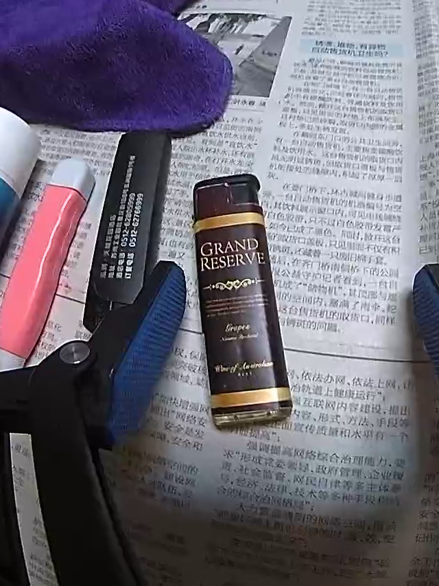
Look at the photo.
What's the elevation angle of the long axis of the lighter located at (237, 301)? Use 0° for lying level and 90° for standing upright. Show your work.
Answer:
Ends: upper (225, 175); lower (254, 425)
Axis, lower to upper (right, down, forward): (-0.08, -0.95, 0.32)
Up: (-0.21, -0.31, -0.93)
Result: 1 degree
